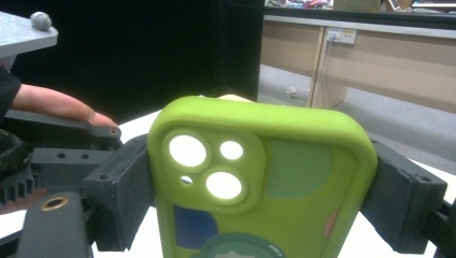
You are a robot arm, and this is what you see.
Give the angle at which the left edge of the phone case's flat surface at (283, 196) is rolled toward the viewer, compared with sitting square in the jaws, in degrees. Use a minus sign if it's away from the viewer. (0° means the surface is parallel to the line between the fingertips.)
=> -5
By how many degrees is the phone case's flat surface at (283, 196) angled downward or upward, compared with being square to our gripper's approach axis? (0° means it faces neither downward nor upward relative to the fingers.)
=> down by 4°
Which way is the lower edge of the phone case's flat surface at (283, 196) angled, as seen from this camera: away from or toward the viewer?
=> away
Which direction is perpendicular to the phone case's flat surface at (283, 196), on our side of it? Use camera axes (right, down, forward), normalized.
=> x=-0.09, y=0.37, z=-0.93
